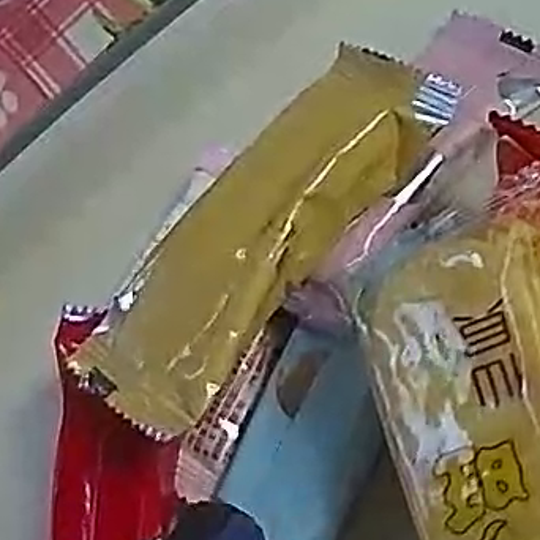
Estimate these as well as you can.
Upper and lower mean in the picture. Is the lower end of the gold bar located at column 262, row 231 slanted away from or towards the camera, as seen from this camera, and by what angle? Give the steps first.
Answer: Ends: lower column 115, row 411; upper column 418, row 58
Axis, upper to lower (right, down, forward): [-0.64, 0.74, -0.20]
Result: 14 deg towards the camera
